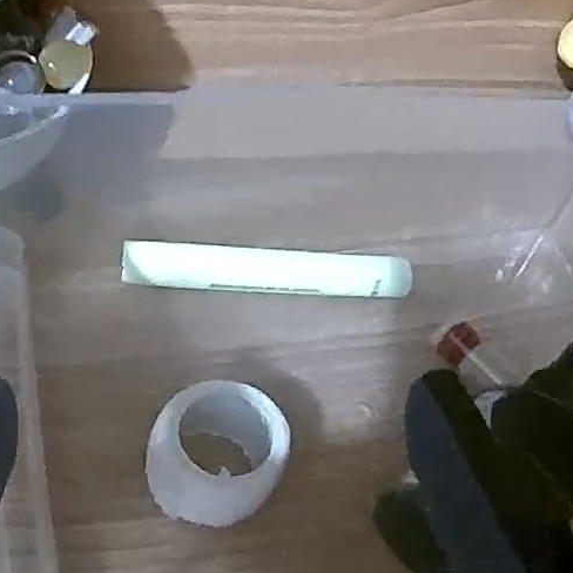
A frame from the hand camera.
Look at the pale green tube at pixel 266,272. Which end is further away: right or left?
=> Right
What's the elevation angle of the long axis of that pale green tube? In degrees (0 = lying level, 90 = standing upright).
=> 2°
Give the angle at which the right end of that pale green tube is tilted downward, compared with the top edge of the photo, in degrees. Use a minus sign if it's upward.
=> 4
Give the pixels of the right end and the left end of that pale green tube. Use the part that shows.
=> 412,280 and 120,261
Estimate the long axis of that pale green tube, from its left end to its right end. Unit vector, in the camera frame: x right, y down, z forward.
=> (0.96, 0.06, 0.27)
